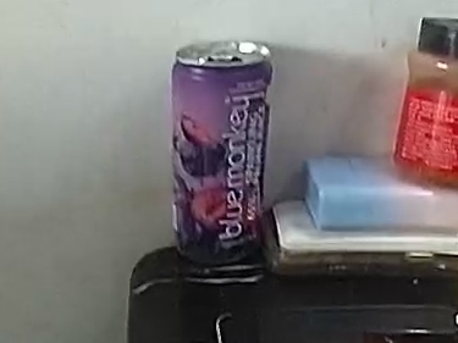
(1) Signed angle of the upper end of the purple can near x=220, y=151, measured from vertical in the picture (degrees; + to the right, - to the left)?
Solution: 1
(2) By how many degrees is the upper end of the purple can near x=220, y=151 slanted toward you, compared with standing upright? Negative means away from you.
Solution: -2
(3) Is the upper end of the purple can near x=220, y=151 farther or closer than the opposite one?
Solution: Closer.
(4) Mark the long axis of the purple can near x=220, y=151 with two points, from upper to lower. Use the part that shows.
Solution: x=223, y=42 and x=218, y=263
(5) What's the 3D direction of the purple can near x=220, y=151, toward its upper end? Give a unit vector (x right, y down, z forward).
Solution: x=0.01, y=-0.91, z=-0.41
